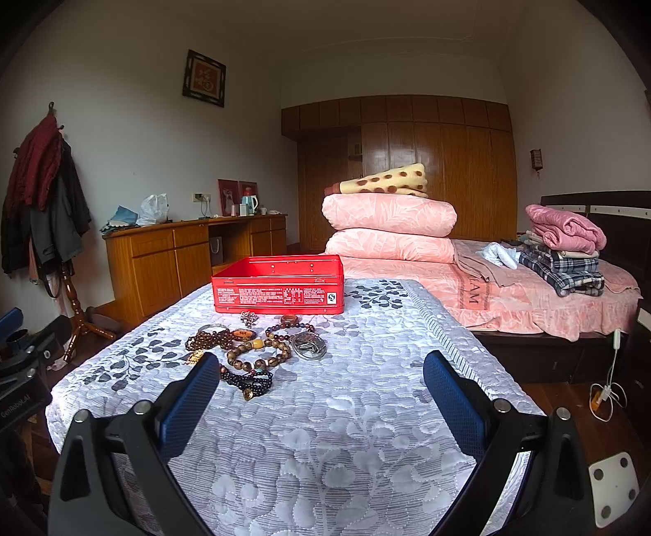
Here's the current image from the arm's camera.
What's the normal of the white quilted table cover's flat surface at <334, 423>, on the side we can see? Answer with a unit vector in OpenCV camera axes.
(-0.02, -0.98, -0.20)
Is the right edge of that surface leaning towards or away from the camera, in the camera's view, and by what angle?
0°
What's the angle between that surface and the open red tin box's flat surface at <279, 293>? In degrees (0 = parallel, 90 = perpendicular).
90°
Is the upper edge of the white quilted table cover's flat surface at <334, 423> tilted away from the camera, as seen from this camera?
yes
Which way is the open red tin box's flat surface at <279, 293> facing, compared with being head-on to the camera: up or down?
down
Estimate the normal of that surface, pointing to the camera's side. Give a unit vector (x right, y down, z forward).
(-0.02, 0.21, -0.98)
